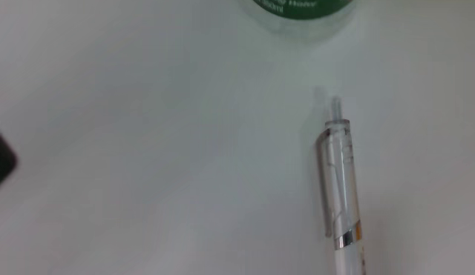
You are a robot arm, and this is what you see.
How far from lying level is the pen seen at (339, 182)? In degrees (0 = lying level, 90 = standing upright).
1°
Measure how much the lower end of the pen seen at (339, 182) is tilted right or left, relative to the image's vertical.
right by 5°
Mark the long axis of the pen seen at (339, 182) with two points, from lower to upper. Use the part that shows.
(347, 274) and (331, 97)
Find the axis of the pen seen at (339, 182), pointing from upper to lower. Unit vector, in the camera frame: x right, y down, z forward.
[0.03, 0.98, -0.18]
